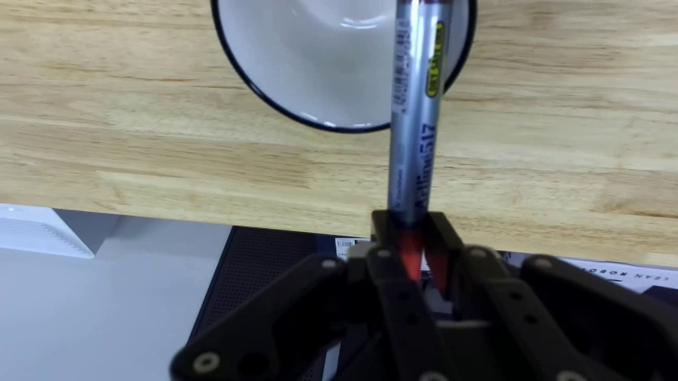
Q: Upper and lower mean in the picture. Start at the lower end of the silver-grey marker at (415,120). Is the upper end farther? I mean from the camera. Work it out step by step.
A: Ends: upper (423,0); lower (407,228)
Axis, lower to upper (right, down, forward): x=-0.04, y=-0.85, z=-0.53
Result: No
